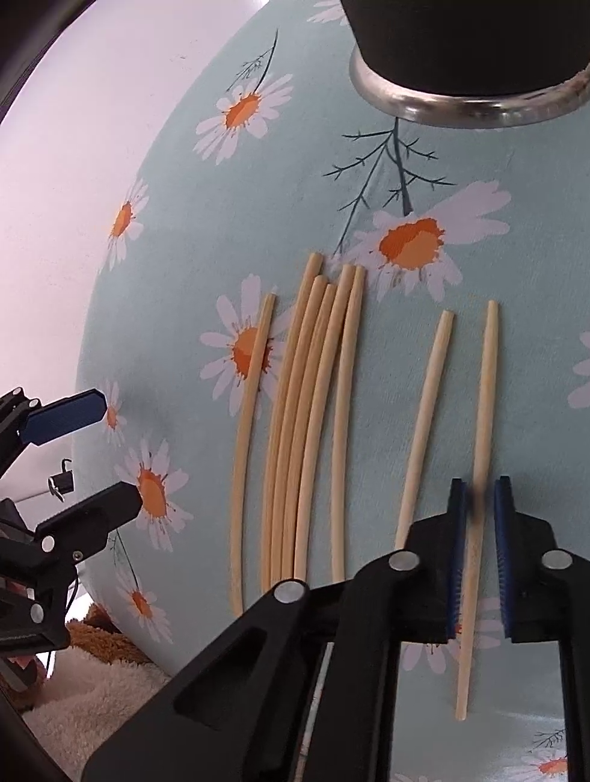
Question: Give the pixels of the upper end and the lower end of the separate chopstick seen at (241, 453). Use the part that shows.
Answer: (273, 293) and (239, 615)

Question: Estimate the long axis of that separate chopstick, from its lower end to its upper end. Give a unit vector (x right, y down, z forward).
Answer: [0.21, -0.96, -0.17]

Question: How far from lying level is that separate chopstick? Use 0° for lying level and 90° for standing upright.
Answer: 0 degrees

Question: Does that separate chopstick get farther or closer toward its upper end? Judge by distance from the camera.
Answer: Closer

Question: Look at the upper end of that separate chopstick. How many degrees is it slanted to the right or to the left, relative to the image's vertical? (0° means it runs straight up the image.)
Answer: Right by 6 degrees

